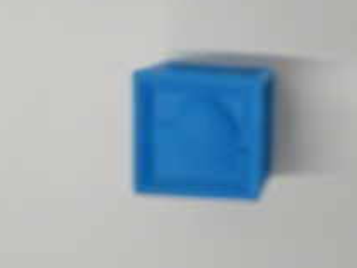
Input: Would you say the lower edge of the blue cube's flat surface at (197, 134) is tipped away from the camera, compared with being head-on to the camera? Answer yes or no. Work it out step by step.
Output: Normal (right, down, forward): (-0.22, 0.15, -0.96)
Result: yes
